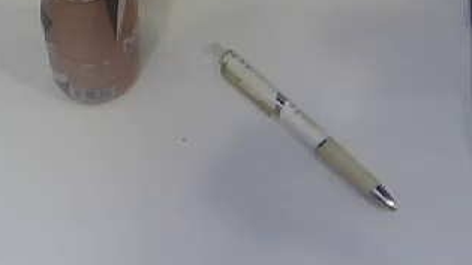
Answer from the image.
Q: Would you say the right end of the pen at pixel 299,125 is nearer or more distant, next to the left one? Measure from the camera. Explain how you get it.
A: Ends: right 395,209; left 210,47
Axis, left to right (right, down, forward): x=0.69, y=0.68, z=-0.25
Result: Nearer.
